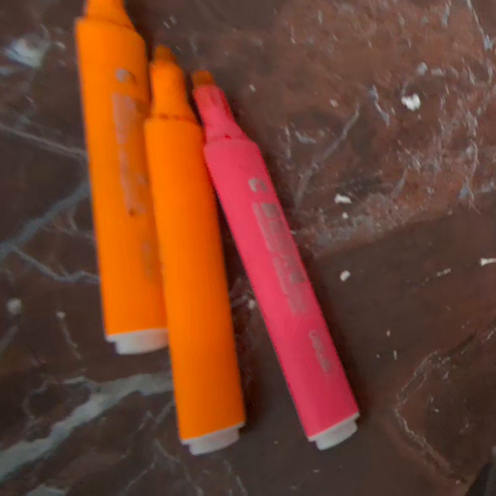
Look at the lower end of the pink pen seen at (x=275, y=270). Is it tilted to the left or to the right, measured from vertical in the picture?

To the right.

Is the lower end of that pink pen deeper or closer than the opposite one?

Closer.

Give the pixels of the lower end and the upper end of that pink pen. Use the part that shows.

(x=339, y=443) and (x=201, y=71)

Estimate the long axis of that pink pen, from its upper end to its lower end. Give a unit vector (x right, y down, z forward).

x=0.28, y=0.92, z=-0.28

